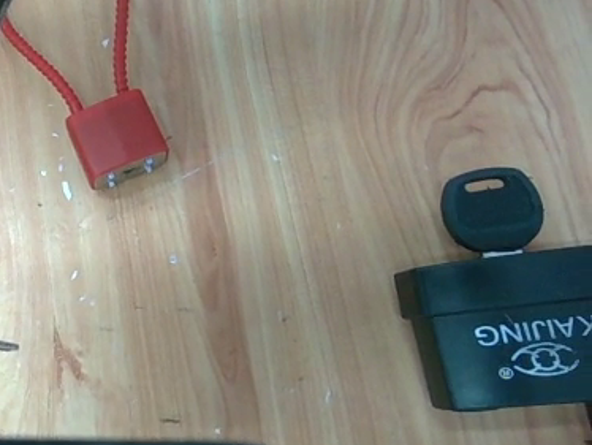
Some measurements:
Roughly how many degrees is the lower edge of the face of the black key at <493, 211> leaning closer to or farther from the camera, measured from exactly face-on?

17° closer.

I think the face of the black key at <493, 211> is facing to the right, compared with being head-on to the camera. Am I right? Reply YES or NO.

YES

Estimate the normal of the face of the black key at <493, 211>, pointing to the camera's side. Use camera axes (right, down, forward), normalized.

x=0.13, y=-0.28, z=-0.95

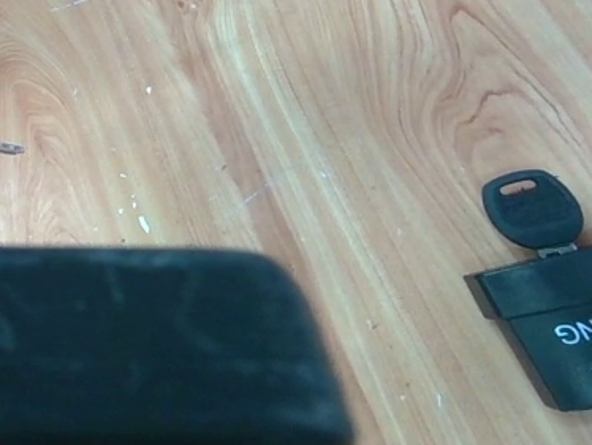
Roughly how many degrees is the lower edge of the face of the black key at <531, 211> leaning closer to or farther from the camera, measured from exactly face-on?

11° closer.

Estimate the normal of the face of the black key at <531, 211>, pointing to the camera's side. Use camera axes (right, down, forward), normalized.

x=-0.03, y=-0.16, z=-0.99

